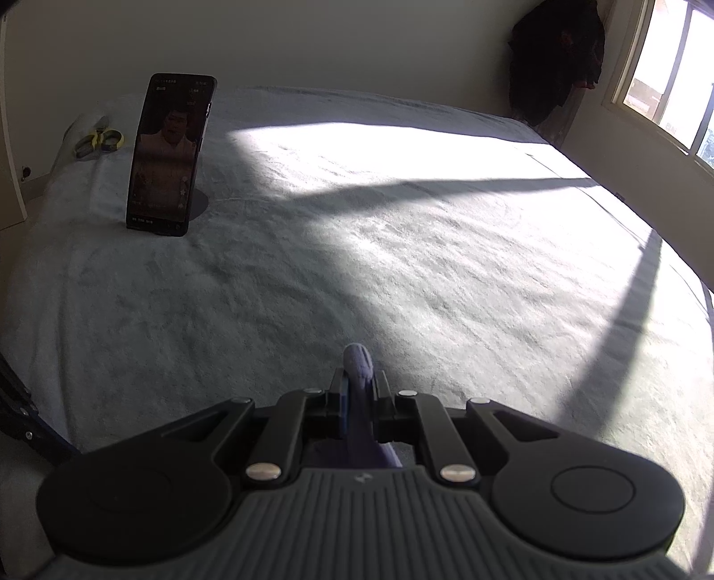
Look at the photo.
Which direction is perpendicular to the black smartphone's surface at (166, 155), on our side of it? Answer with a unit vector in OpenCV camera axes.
(0.12, 0.39, -0.91)
